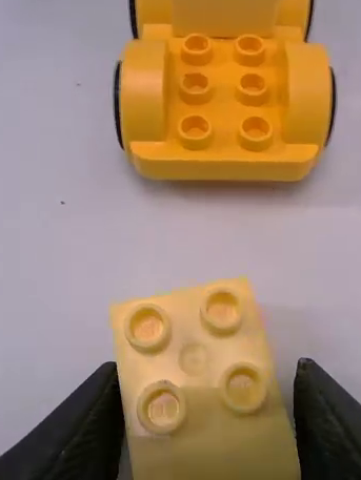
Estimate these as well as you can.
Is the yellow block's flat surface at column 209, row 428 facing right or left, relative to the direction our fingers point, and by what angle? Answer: 4 deg right
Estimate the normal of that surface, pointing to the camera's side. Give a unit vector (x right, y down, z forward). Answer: x=-0.02, y=-0.26, z=-0.97
